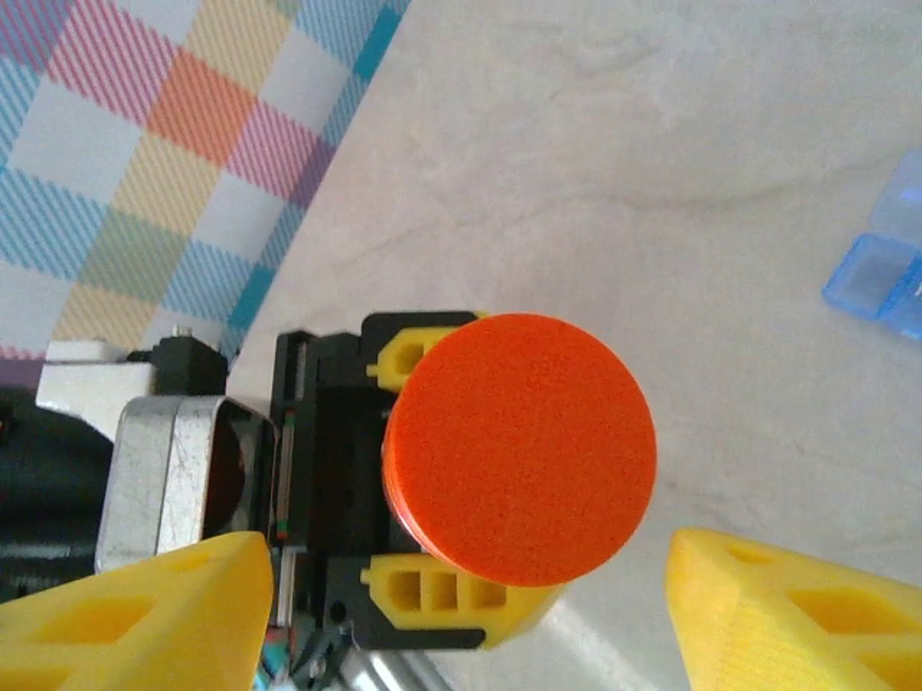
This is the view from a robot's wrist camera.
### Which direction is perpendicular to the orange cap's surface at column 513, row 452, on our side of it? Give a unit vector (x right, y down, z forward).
(0.05, -0.23, -0.97)

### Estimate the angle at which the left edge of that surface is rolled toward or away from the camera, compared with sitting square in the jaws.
toward by 3°

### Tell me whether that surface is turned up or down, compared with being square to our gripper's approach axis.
up

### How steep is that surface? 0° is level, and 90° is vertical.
40°

